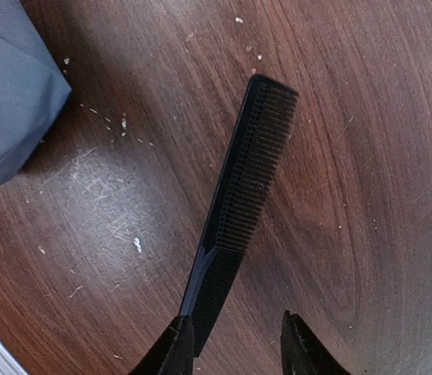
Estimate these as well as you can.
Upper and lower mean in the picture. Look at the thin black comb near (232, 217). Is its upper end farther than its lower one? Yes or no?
no
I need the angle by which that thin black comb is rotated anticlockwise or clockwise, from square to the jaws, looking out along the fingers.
clockwise by 20°
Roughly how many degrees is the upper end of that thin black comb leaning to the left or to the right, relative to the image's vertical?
right by 19°
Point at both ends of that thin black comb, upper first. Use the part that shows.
(278, 80) and (184, 352)
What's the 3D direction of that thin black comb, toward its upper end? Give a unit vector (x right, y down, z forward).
(0.31, -0.94, -0.18)
